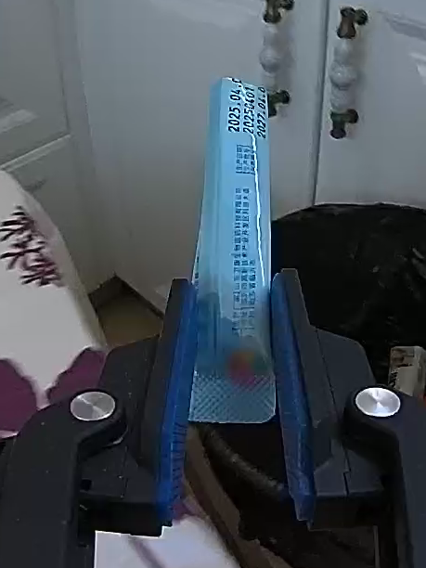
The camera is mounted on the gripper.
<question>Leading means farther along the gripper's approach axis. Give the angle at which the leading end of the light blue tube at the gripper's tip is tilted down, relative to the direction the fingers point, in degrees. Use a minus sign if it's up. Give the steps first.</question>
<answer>Ends: upper (237, 78); lower (230, 422)
Axis, lower to upper (right, down, forward): (0.04, -0.94, 0.34)
Fingers: (0.02, -0.47, 0.88)
Result: -42</answer>
